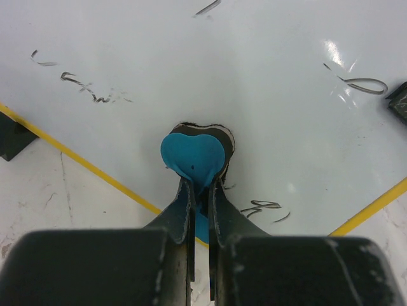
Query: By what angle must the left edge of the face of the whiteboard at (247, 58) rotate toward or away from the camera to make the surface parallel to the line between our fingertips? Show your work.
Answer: Normal (right, down, forward): [-0.25, 0.29, -0.92]
Line between the fingertips: [1.00, -0.01, -0.02]
Result: turn it toward the camera by 14 degrees
